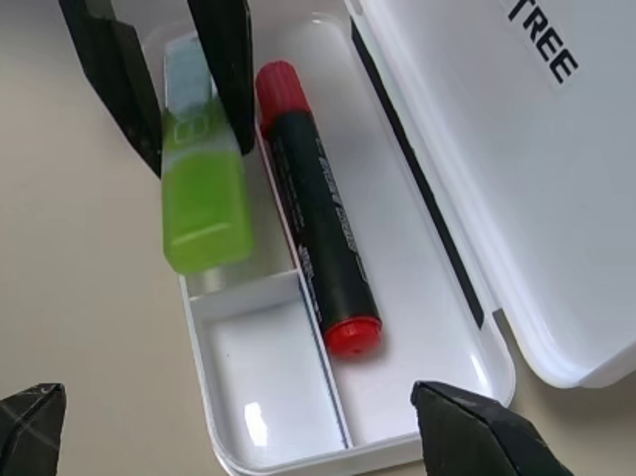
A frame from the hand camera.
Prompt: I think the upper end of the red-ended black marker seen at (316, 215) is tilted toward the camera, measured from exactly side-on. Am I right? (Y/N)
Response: N

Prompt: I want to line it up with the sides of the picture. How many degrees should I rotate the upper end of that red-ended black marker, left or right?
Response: Turn it right by 18°

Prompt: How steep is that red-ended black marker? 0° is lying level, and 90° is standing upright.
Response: 0°

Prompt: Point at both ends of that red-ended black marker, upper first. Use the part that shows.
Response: (267, 64) and (360, 356)

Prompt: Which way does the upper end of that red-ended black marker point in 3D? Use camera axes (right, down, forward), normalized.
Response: x=-0.25, y=-0.77, z=0.59

